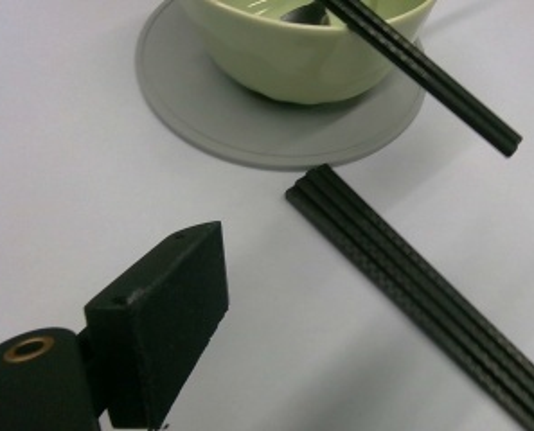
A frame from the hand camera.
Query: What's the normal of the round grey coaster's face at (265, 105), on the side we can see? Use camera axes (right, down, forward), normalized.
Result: (-0.06, -0.47, -0.88)
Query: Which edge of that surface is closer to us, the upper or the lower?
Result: lower
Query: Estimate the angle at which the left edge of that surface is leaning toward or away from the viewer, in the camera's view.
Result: 4 deg away
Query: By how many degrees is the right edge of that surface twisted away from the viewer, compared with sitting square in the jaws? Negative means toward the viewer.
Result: 7
